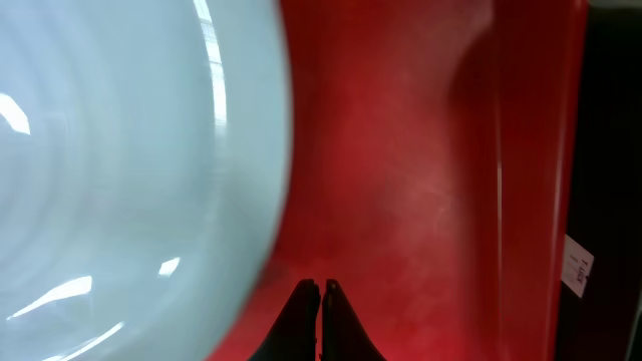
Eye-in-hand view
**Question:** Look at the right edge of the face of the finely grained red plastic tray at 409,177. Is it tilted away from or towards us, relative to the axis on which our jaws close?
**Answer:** away from us

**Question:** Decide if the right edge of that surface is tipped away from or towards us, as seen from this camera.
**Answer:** away from us

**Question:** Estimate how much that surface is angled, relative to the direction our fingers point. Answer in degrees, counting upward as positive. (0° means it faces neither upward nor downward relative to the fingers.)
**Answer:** 9

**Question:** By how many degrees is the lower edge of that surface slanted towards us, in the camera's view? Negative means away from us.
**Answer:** -18

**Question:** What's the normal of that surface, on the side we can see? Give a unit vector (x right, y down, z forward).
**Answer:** (0.14, 0.30, -0.95)

